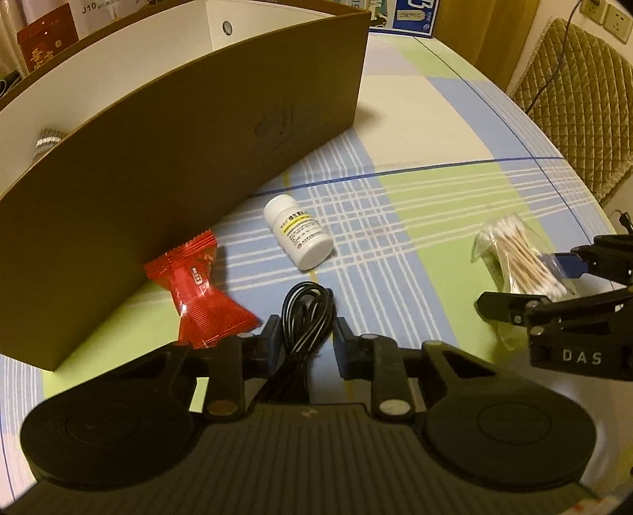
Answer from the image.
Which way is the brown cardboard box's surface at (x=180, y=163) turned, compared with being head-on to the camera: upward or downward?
Down
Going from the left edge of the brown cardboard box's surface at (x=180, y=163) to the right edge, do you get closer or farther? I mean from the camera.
Farther
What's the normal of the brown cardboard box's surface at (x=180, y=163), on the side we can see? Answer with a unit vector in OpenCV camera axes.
[0.74, 0.62, -0.27]
